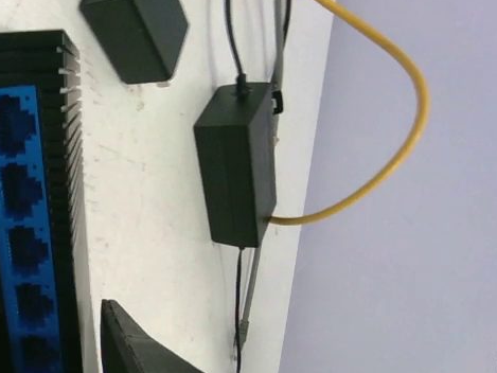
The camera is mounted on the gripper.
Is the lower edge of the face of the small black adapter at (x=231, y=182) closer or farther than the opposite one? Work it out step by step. Normal (right, down, forward): x=-0.26, y=0.57, z=-0.78
Result: Farther
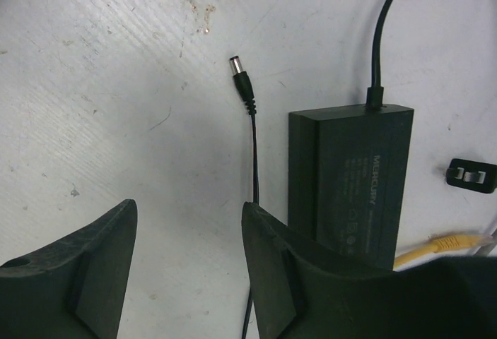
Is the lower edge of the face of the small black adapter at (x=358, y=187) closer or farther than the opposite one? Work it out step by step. Normal (right, down, forward): x=0.28, y=0.30, z=-0.91
Result: Farther
